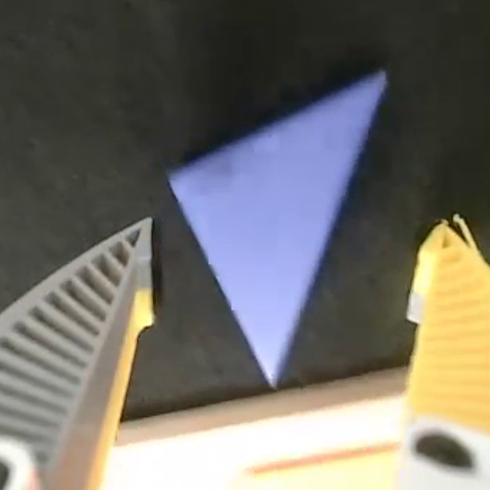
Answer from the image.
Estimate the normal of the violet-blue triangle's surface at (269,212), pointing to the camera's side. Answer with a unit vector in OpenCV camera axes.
[-0.11, 0.47, -0.88]

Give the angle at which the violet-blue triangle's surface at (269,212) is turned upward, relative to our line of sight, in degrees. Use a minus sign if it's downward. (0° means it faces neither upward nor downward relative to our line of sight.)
-25

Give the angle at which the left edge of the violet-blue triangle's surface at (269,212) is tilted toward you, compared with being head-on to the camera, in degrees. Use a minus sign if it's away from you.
-5

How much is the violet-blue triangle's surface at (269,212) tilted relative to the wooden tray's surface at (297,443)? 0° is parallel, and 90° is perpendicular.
1 degree.

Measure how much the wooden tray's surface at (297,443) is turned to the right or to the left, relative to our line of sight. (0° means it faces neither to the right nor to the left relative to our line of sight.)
Left by 6 degrees.

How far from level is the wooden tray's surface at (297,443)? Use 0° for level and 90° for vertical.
0 degrees.

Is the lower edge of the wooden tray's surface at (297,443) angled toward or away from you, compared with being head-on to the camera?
Away.

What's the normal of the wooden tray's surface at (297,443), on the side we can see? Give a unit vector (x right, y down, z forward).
[-0.13, 0.46, -0.88]

